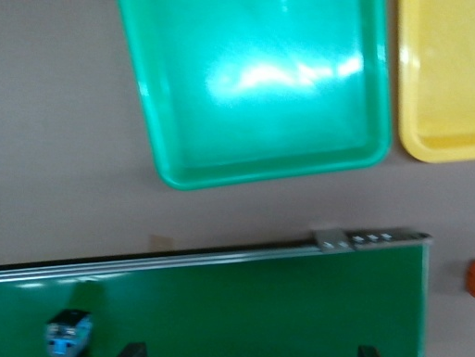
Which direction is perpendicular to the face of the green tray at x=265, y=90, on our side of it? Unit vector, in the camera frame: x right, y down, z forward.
x=-0.12, y=0.18, z=-0.98

